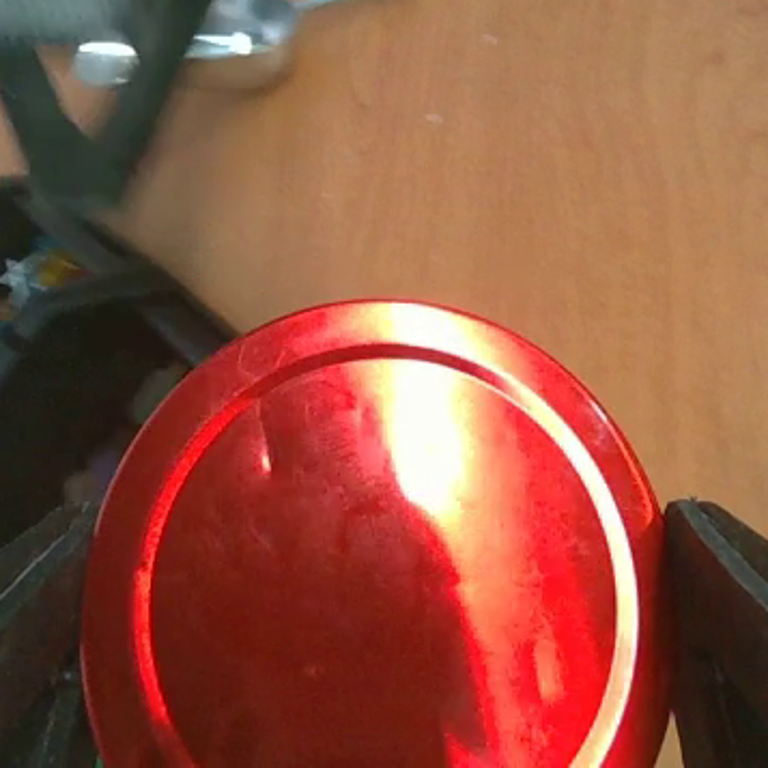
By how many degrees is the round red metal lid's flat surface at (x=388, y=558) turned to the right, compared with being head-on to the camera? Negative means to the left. 2
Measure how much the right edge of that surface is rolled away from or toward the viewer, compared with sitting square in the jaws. 2 deg away from the viewer.
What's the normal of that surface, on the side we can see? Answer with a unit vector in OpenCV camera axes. x=0.03, y=-0.25, z=-0.97
